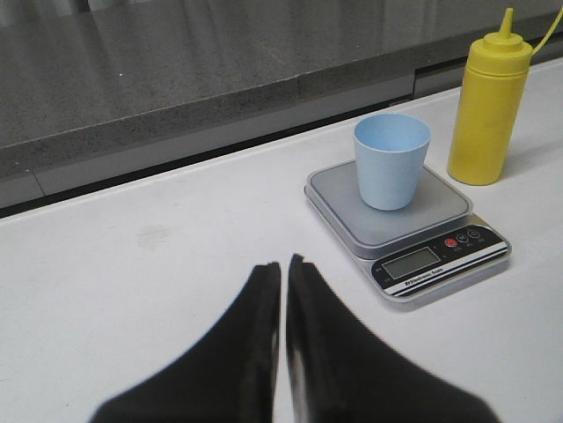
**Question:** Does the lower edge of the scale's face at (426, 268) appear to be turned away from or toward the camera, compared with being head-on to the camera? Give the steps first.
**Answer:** Normal (right, down, forward): [-0.04, -0.69, -0.72]
Result: toward the camera

